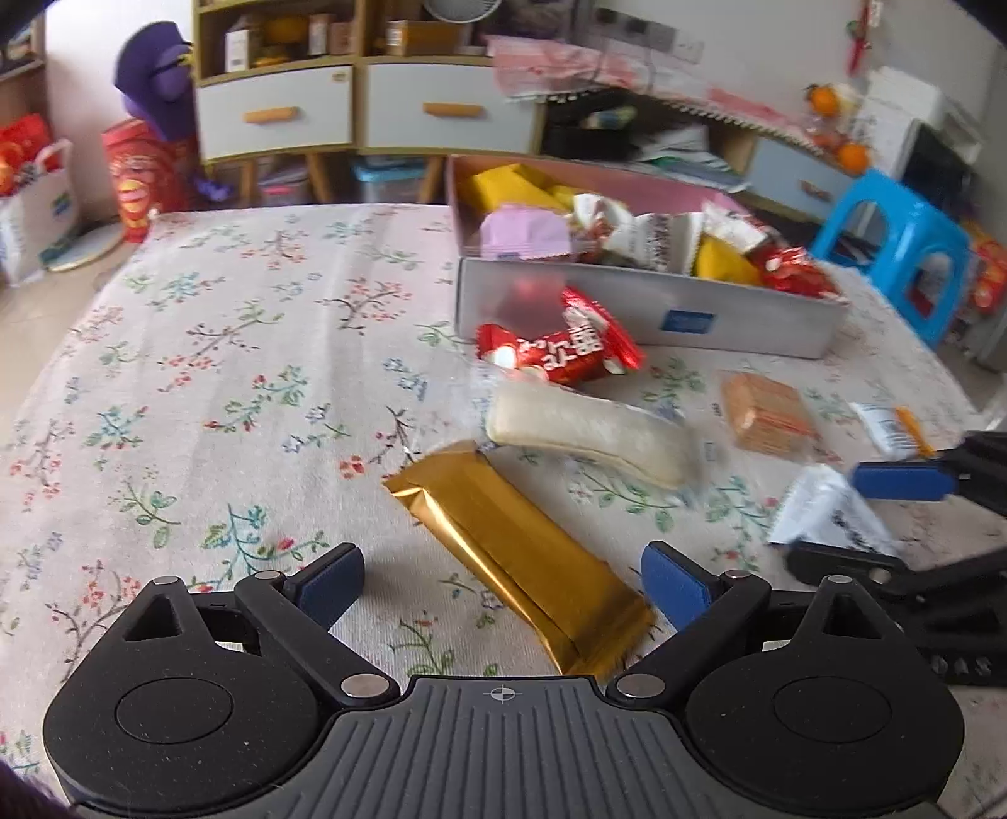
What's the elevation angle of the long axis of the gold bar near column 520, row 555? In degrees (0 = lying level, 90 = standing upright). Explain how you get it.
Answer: Ends: left column 411, row 451; right column 632, row 654
Axis, right to left (right, down, forward): [-0.71, -0.59, 0.39]
Up: [0.11, -0.69, -0.71]
Result: 3 degrees.
